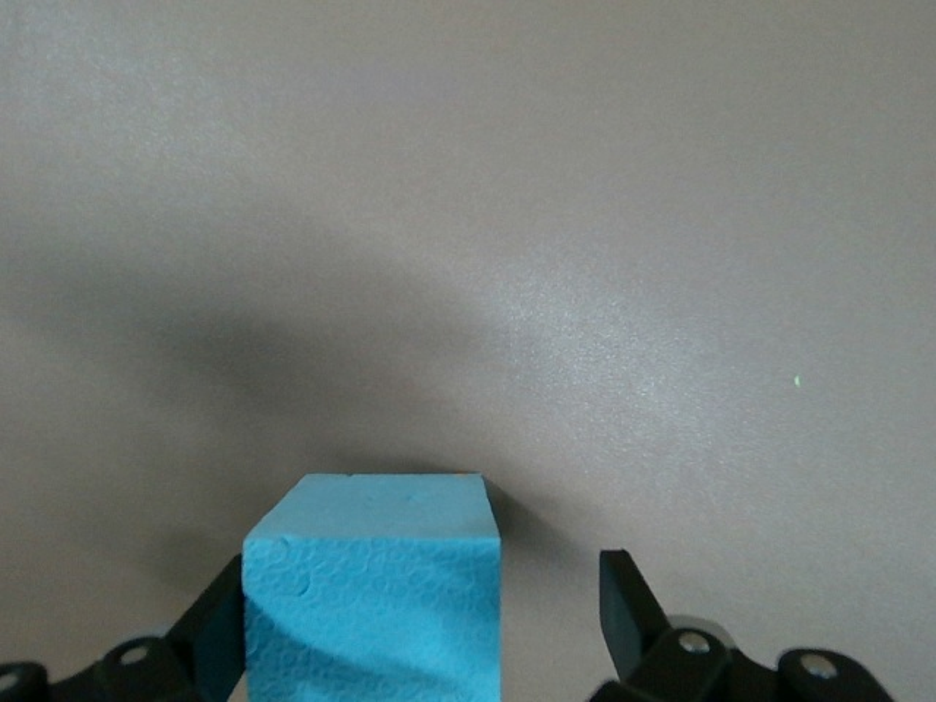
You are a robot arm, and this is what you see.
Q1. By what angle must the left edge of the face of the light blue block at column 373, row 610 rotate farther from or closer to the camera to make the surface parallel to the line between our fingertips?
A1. Turn it 1 degree farther from the camera

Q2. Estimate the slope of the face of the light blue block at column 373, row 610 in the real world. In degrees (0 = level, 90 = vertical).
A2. 2 degrees

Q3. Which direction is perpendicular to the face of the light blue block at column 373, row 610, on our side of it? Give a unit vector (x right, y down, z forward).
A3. (0.03, 0.00, -1.00)

